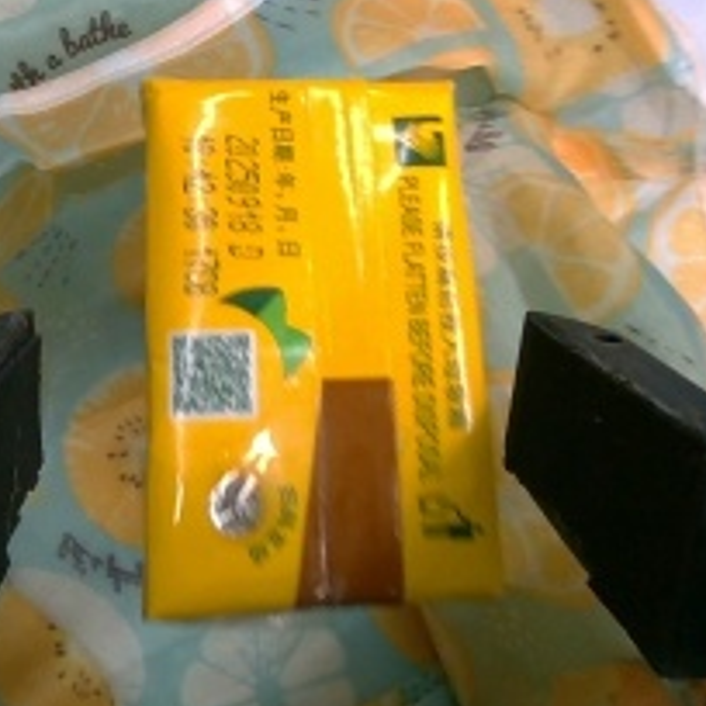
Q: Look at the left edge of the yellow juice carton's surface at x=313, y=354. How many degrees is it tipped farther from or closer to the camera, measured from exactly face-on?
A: Closer to the camera by 13 deg.
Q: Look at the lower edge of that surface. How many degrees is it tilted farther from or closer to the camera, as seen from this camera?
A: Closer to the camera by 7 deg.
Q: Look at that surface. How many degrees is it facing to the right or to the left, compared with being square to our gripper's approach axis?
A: To the right by 6 deg.
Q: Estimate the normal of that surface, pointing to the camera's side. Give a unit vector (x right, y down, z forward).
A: (0.27, -0.12, -0.96)
